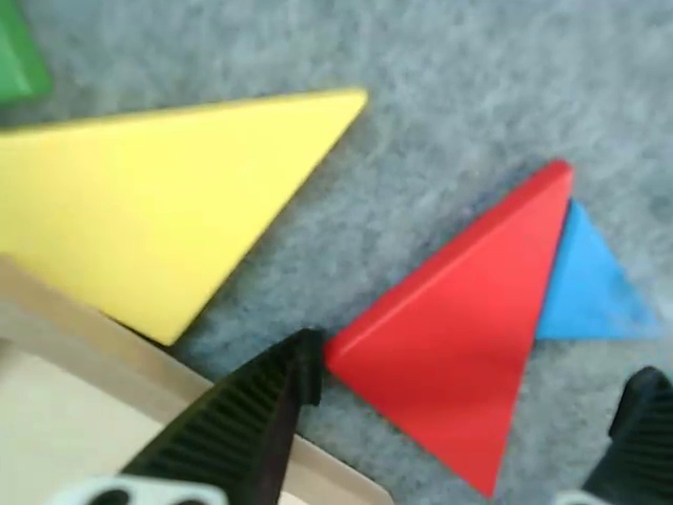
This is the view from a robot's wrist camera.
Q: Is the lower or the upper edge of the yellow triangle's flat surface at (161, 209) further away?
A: The lower edge
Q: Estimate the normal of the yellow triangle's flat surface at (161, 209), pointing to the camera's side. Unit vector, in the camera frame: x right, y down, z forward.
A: [0.02, 0.44, -0.90]
